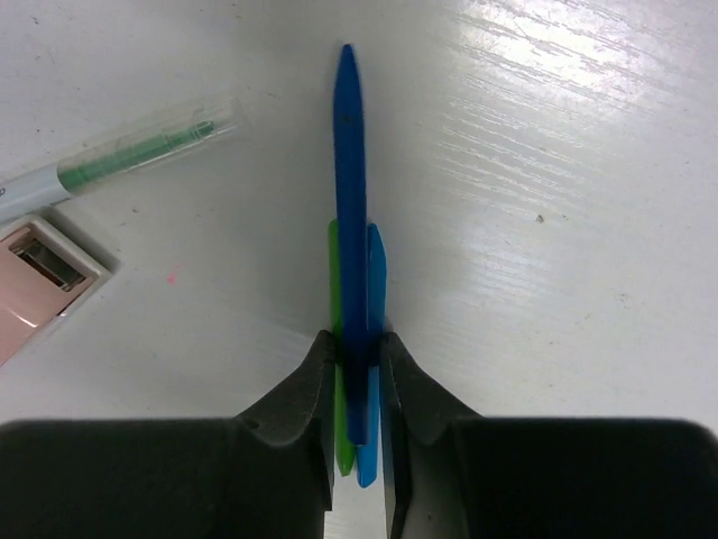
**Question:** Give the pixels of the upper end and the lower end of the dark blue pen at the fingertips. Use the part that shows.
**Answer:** x=347, y=45 and x=357, y=445

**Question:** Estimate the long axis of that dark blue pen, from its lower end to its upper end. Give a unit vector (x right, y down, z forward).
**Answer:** [-0.02, -0.91, -0.42]

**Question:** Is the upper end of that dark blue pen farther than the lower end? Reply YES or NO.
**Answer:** NO

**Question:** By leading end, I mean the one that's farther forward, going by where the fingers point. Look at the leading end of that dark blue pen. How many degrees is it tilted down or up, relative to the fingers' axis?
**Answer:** 67° up

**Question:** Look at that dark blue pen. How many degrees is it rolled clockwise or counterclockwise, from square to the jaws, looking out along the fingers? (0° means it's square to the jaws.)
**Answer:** 0°

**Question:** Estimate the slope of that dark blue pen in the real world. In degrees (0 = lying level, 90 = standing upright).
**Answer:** 6°

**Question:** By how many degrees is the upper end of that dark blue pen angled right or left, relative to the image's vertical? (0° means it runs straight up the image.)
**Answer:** 1° left

